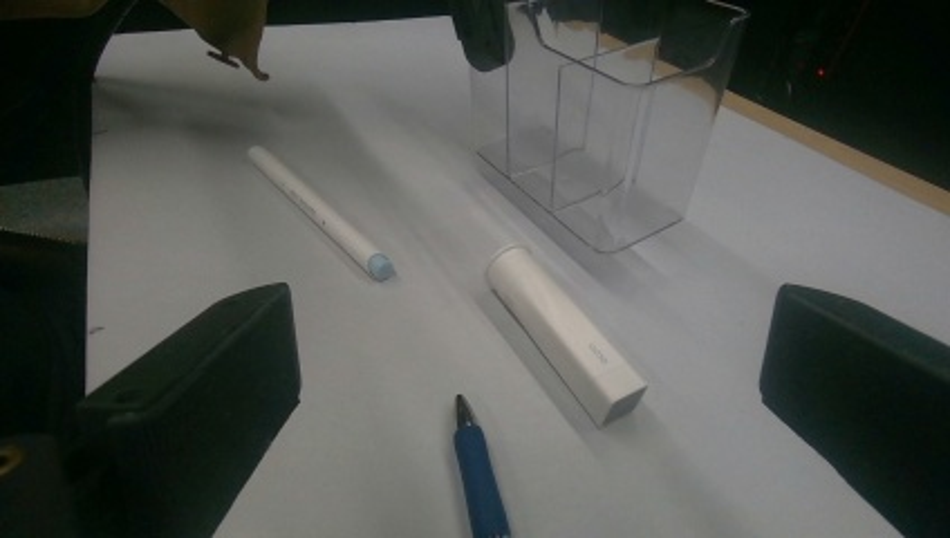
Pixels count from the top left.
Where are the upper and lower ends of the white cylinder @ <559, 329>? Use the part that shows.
<497, 253> and <626, 412>
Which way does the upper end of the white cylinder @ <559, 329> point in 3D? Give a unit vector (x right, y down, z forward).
[-0.49, -0.65, 0.59]
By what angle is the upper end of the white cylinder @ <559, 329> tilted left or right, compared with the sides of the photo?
39 deg left.
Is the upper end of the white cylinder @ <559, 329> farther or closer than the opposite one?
Farther.
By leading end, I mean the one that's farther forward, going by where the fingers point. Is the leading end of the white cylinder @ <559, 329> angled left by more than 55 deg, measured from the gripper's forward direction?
No.
